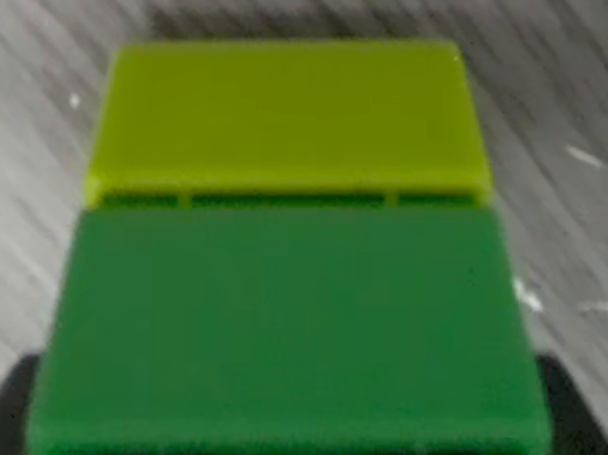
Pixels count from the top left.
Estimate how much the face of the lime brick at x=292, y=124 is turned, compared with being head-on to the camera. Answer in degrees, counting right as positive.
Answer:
-3
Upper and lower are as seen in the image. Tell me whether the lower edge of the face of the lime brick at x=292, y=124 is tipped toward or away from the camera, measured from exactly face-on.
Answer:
Toward
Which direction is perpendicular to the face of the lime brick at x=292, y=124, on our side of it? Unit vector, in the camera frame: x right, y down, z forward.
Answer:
x=-0.03, y=-0.70, z=-0.71
